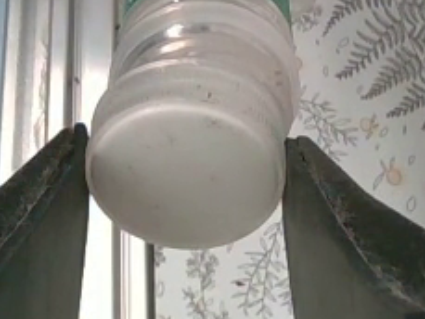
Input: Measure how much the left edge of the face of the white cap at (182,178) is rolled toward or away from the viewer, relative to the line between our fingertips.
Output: 0°
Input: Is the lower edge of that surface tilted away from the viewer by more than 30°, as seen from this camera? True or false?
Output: true
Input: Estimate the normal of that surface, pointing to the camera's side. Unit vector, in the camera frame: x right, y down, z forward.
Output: x=0.01, y=0.60, z=-0.80
